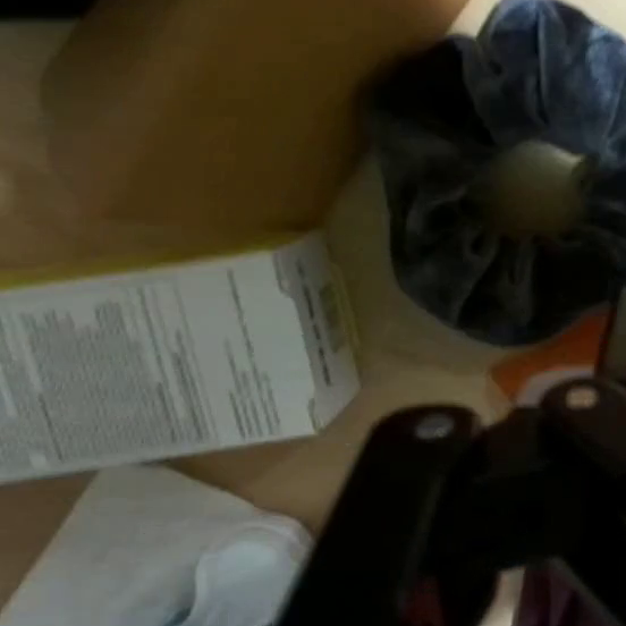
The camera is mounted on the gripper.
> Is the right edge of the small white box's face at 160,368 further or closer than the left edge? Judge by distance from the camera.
Closer.
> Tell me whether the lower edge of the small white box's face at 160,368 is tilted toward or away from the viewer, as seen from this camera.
Away.
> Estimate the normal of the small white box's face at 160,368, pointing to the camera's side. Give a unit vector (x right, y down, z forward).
x=-0.36, y=0.26, z=-0.89
